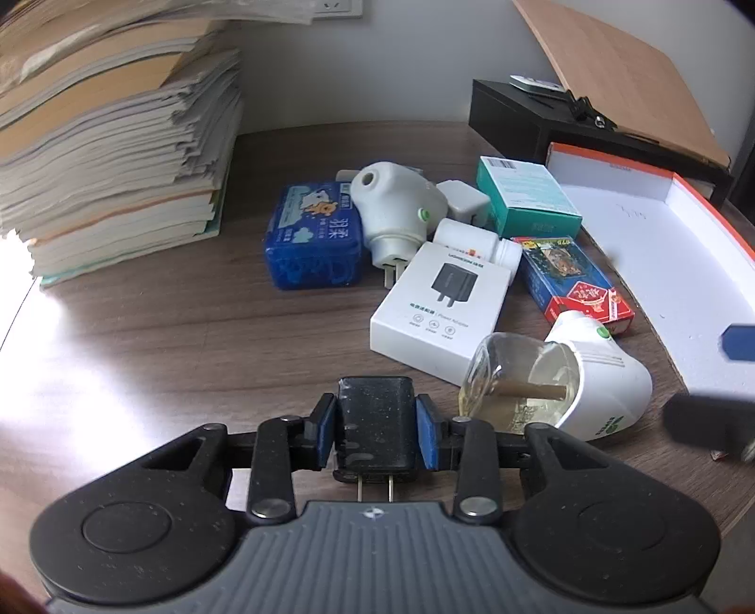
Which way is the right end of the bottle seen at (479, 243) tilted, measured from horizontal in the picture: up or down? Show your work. Ends: right (520, 260); left (437, 227)
Result: Down.
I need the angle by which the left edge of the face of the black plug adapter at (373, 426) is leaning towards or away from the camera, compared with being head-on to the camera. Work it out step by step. Normal (right, down, forward): [-0.02, -0.68, -0.73]
Result: 2 deg away.
